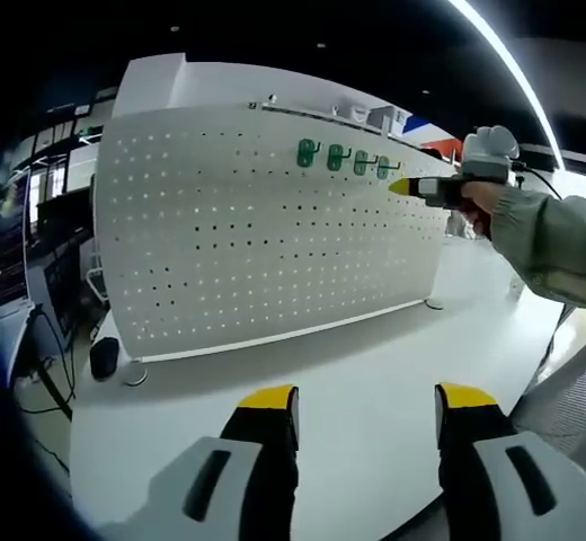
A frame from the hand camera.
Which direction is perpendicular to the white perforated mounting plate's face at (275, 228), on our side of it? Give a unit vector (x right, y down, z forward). x=0.36, y=0.34, z=-0.87
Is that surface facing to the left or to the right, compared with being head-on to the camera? Right
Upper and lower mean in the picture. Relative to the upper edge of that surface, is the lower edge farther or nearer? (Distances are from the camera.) Farther
